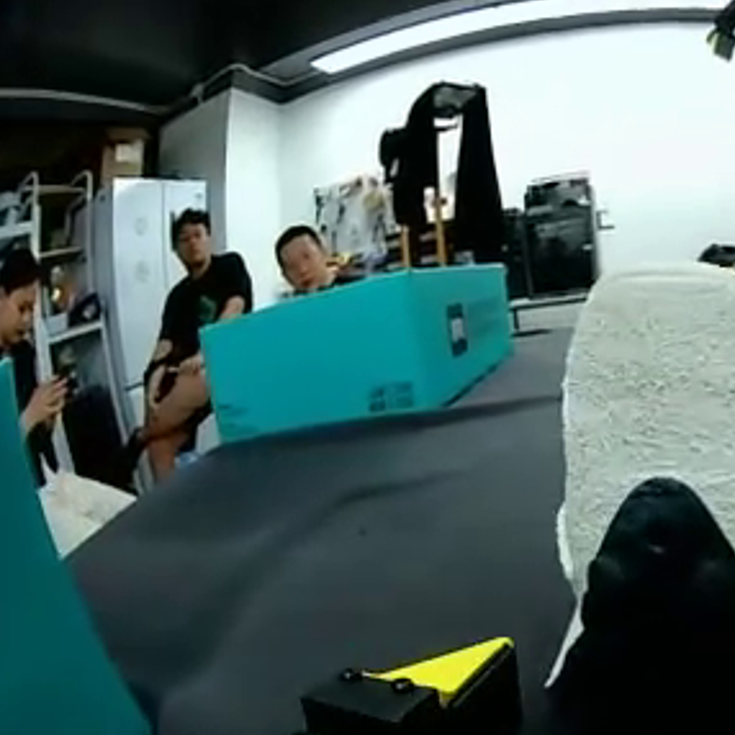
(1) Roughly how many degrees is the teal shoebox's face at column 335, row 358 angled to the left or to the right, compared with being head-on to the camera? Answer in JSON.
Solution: {"direction": "left", "degrees": 32}
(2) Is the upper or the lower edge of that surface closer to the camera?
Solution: The upper edge
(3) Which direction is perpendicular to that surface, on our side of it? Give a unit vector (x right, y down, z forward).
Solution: x=-0.46, y=0.20, z=-0.86
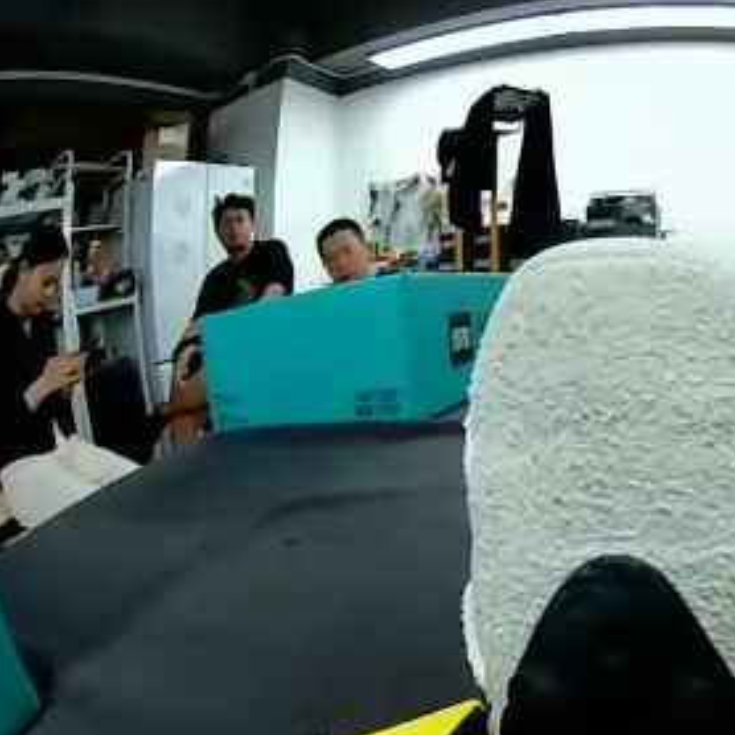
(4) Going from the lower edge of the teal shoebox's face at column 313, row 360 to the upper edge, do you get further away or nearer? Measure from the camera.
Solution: Nearer
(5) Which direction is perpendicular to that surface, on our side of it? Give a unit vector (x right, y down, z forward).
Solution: x=-0.56, y=0.16, z=-0.81
